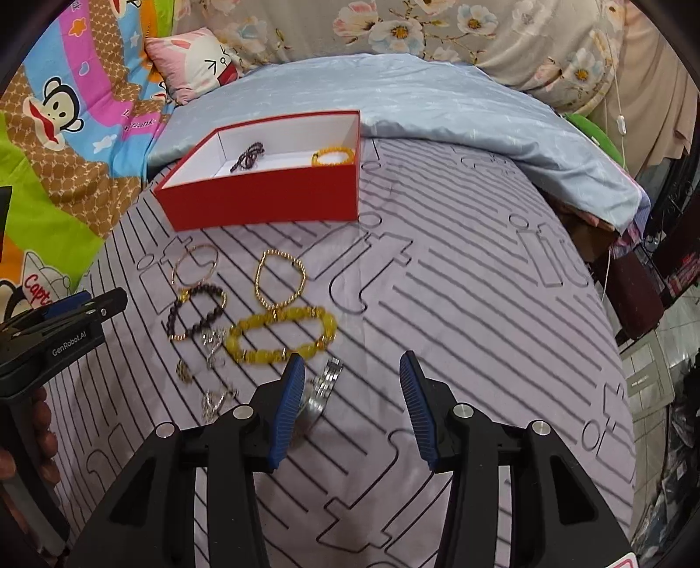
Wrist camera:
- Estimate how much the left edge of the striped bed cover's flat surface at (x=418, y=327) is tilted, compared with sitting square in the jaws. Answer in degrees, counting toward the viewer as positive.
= -2
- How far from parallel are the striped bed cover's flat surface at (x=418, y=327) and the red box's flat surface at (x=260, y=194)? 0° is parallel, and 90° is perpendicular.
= 89°.
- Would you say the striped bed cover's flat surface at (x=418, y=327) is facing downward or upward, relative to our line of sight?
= Up.
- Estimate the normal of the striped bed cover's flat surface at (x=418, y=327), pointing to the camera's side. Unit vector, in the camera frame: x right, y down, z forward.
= x=-0.04, y=-0.59, z=-0.81
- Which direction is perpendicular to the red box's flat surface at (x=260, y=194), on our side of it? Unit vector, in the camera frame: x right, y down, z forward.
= x=-0.05, y=0.81, z=-0.58
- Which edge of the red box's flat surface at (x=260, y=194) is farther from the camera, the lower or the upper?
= Lower.
